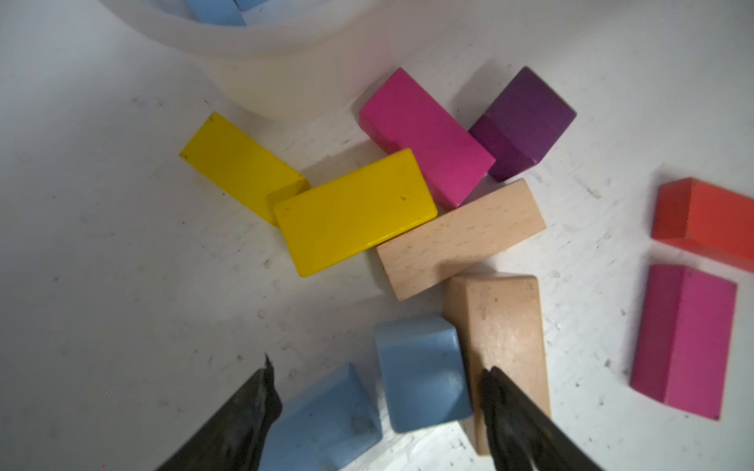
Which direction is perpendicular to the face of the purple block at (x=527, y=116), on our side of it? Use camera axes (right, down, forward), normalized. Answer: x=0.05, y=-0.06, z=-1.00
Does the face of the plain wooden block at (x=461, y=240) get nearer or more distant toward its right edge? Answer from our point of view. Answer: More distant.
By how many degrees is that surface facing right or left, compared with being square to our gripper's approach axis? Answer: 5 degrees right.
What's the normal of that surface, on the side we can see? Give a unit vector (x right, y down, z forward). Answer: x=0.08, y=-0.05, z=-1.00
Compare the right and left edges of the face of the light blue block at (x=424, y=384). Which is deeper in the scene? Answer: Right.
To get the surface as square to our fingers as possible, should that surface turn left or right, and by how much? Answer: Turn it 5 degrees left.
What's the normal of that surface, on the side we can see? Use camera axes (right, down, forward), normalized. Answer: x=0.08, y=-0.06, z=-1.00
